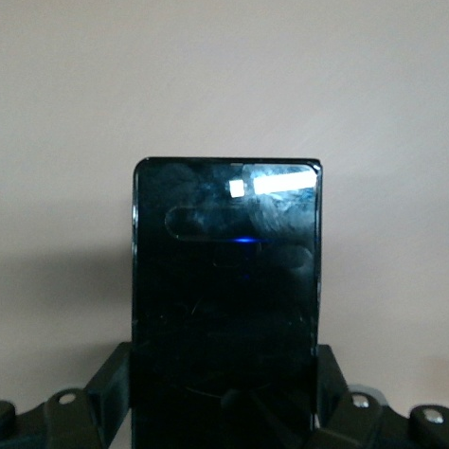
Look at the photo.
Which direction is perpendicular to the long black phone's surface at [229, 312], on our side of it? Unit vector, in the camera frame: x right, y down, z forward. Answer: [-0.06, 0.01, -1.00]
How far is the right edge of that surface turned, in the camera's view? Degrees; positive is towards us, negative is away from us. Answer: 3
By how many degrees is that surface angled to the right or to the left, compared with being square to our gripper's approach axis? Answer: 0 deg
